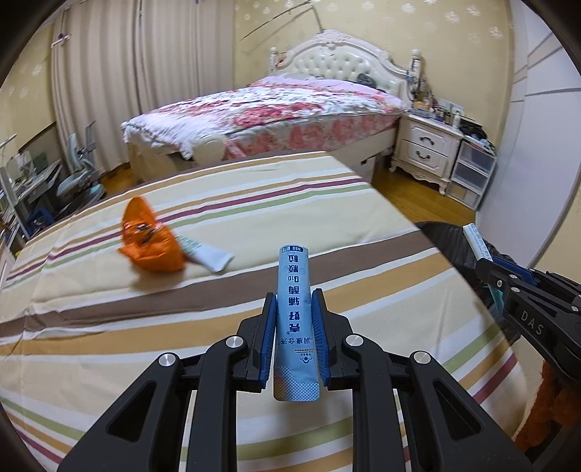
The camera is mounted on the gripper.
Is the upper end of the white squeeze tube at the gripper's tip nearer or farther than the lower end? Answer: Farther.
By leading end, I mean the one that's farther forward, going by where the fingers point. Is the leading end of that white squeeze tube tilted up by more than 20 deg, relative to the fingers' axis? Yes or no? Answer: Yes.
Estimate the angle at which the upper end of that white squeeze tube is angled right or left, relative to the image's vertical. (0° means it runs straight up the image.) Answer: 0 deg.
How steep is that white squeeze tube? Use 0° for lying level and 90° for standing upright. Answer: 11 deg.
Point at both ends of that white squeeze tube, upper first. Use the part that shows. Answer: (294, 245) and (293, 401)
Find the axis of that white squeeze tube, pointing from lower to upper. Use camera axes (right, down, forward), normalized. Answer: [0.02, -0.80, 0.60]
